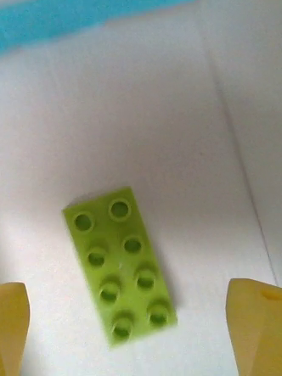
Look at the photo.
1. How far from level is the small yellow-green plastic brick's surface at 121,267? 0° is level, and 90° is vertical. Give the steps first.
Normal (right, down, forward): x=0.16, y=0.02, z=-0.99
Up: x=0.09, y=0.03, z=-1.00
Result: 4°.
